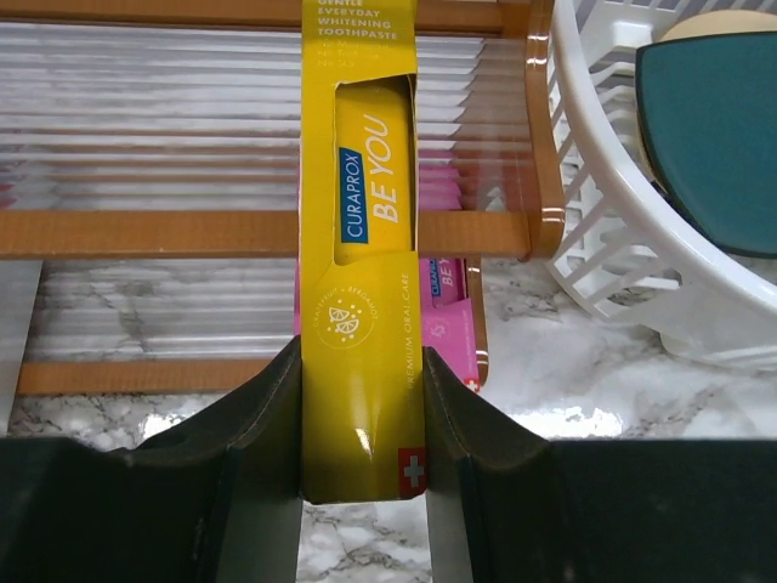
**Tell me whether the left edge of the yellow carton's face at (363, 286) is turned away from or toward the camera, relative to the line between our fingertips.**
Toward.

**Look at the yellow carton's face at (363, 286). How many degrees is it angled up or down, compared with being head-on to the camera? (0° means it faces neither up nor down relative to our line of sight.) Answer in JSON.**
{"direction": "up", "degrees": 17}

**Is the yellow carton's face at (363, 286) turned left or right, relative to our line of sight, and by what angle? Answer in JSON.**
{"direction": "right", "degrees": 5}

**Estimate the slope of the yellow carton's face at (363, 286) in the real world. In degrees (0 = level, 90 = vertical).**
4°.

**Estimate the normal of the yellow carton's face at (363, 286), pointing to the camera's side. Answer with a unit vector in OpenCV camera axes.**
(0.13, -0.27, -0.95)

